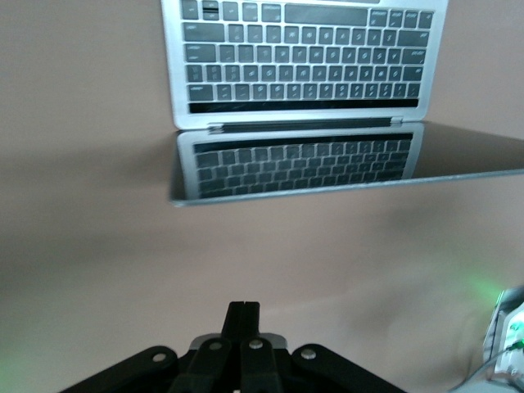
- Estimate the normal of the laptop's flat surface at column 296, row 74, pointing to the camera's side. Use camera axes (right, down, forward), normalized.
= (0.22, 0.38, -0.90)
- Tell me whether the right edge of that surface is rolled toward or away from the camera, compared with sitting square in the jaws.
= Away
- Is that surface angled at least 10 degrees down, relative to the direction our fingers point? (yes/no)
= Yes
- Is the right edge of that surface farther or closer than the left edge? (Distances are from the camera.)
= Farther
